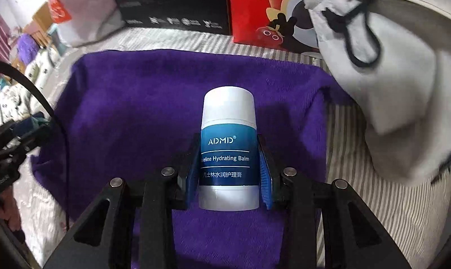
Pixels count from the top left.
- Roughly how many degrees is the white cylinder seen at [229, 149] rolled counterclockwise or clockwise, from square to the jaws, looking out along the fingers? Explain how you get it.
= Ends: upper [228, 86]; lower [231, 210]
Axis, lower to upper (right, down, forward): [-0.01, -0.96, 0.28]
Fingers: [0.02, -0.47, 0.88]
Result: 2° counterclockwise
